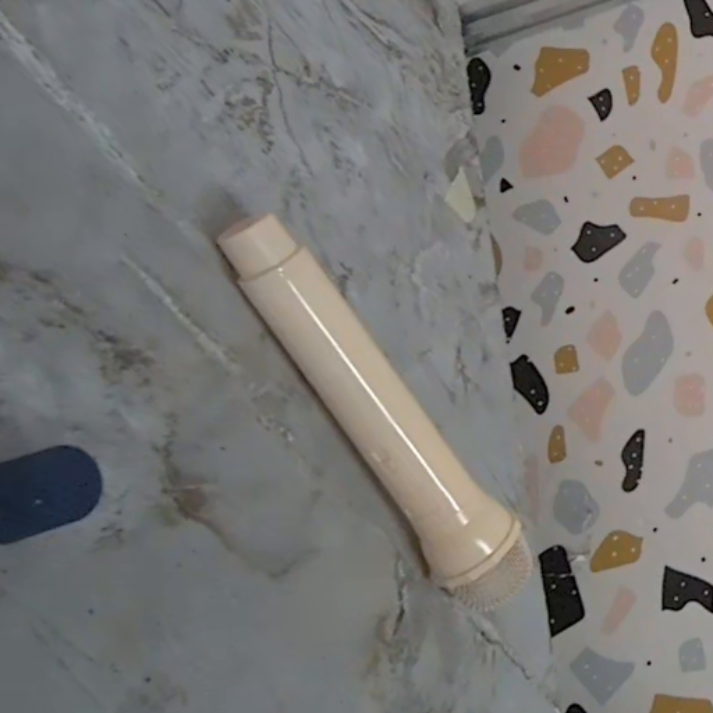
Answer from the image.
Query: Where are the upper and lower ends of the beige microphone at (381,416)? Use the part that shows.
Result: (242,221) and (510,599)
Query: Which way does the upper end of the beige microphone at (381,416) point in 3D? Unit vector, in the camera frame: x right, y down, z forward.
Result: x=-0.53, y=-0.81, z=-0.26
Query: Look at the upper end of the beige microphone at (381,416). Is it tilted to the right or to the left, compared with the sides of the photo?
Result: left
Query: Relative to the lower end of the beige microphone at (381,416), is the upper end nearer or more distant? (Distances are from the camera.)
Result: nearer
